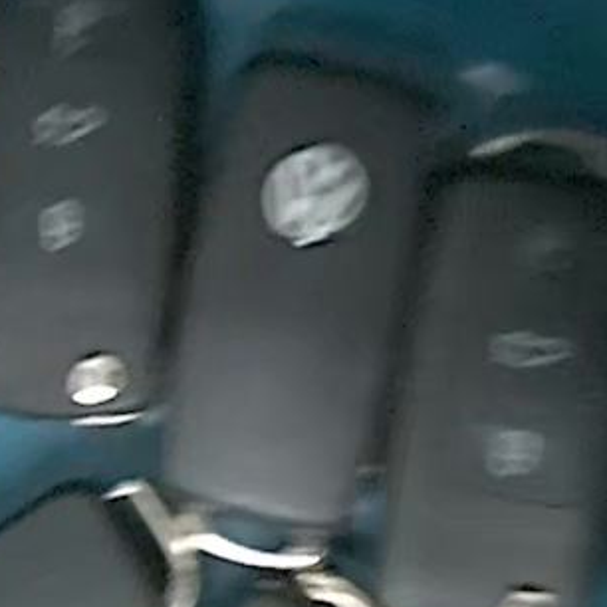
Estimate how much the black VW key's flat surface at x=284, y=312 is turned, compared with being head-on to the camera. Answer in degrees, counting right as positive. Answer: -12
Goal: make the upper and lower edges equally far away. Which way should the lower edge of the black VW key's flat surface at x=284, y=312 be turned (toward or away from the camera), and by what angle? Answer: turn it 2° away from the camera
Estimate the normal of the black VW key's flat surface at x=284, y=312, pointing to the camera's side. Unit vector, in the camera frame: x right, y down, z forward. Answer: [-0.20, -0.04, -0.98]
